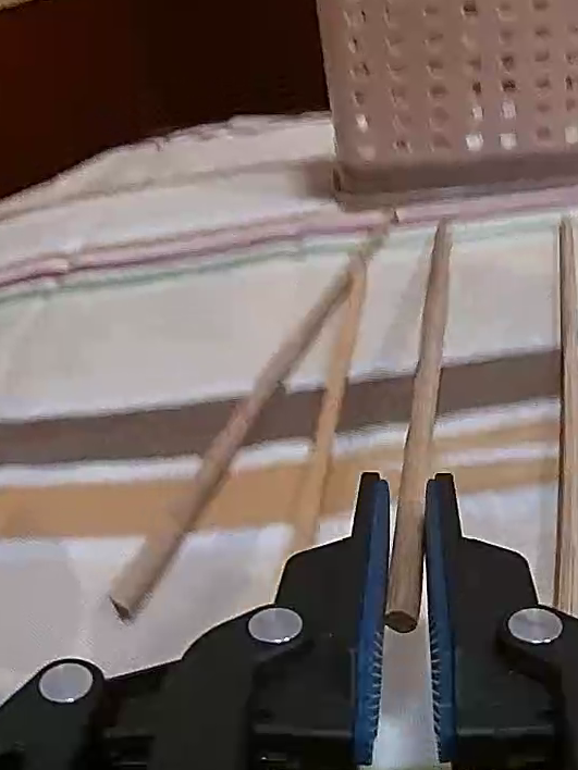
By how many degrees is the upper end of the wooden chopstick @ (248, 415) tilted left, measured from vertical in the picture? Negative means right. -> -34
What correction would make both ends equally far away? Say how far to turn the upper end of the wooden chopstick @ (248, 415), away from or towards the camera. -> turn it 45 deg towards the camera
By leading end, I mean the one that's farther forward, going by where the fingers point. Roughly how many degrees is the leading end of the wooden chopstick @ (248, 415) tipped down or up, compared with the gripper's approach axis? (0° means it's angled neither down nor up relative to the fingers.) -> 20 deg up
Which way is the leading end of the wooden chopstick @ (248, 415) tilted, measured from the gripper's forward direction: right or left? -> right
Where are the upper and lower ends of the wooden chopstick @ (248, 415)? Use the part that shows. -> (386, 218) and (117, 615)
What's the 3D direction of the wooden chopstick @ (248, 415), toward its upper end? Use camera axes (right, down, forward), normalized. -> x=0.40, y=-0.61, z=0.68
